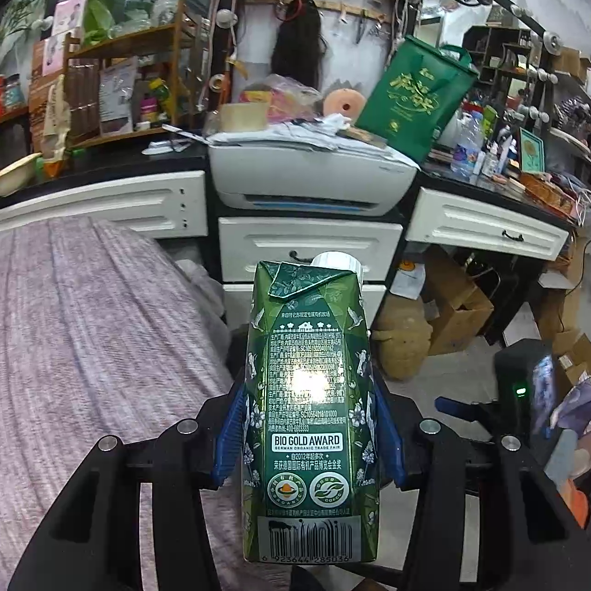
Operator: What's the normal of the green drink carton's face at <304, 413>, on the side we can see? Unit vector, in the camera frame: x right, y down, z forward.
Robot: (-0.07, -0.51, -0.86)
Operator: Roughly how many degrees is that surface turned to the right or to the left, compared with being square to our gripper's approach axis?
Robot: Left by 3°.
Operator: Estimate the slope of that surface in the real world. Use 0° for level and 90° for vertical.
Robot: 19°.
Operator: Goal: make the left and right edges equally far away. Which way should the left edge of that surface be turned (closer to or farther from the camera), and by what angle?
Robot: Turn it closer to the camera by 3°.
